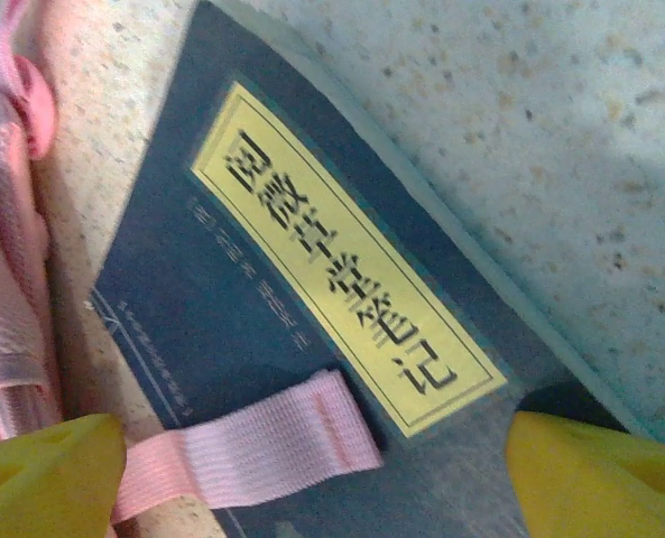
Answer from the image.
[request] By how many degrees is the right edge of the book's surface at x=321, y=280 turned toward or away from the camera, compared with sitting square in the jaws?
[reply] Toward by 33°
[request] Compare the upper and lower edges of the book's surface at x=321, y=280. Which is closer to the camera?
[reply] Upper
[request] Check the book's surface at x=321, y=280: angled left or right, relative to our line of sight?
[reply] Left
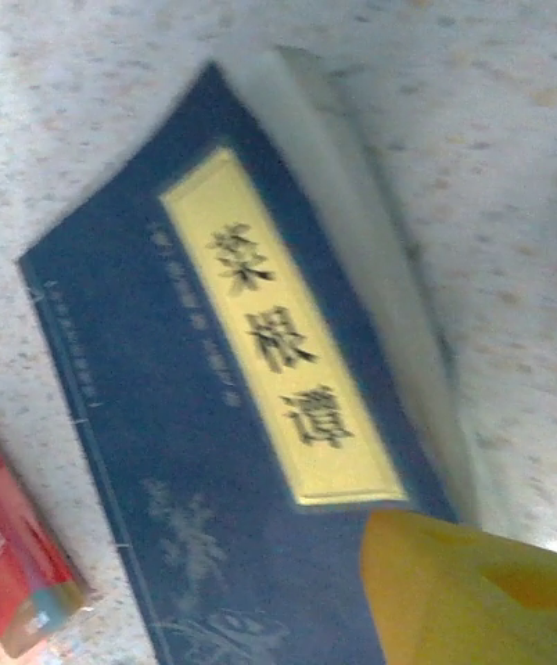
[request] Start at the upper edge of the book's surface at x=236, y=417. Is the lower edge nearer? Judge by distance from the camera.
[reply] No
